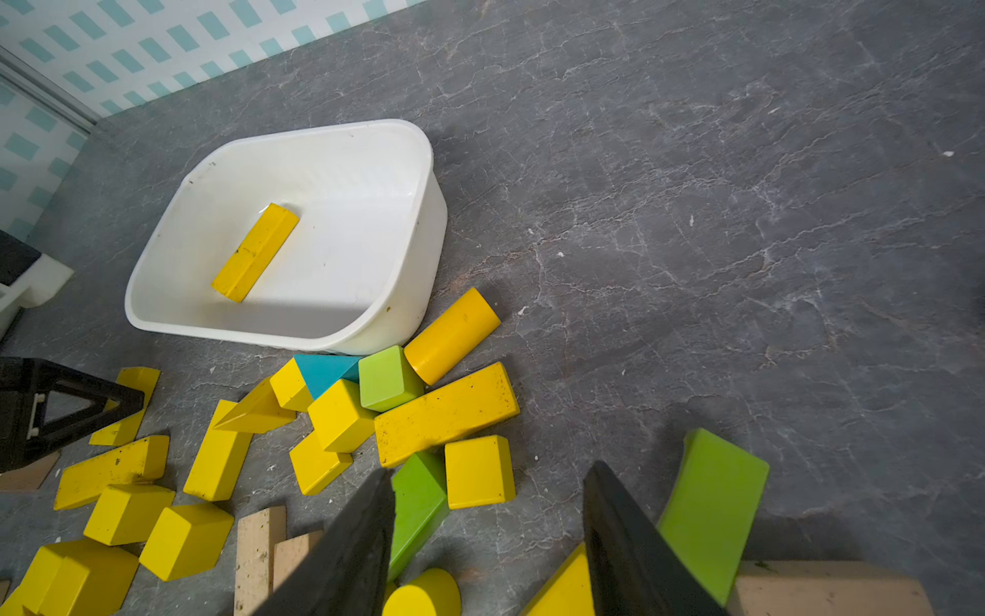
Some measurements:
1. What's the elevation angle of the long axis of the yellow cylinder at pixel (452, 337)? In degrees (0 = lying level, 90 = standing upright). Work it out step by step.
Ends: lower (416, 373); upper (487, 302)
Axis, upper to lower (right, down, forward): x=-0.73, y=0.68, z=-0.05
Up: x=-0.26, y=-0.38, z=-0.89
Result: 2°
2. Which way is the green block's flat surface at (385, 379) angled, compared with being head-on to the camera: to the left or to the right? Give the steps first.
Normal (right, down, forward): x=-0.24, y=-0.38, z=-0.89
Result: to the left
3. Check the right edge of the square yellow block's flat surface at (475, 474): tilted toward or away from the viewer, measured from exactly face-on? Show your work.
Normal (right, down, forward): x=-0.26, y=-0.41, z=-0.87
Result: toward the viewer
